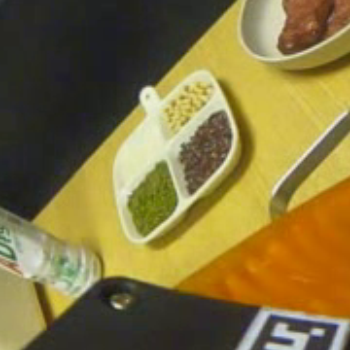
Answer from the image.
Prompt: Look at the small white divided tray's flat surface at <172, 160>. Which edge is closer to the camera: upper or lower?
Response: Lower.

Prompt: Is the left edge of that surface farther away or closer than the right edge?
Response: Farther away.

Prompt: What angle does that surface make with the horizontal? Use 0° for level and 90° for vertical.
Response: 1°.

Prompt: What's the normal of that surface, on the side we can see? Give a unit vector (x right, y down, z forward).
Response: x=-0.80, y=-0.36, z=-0.47

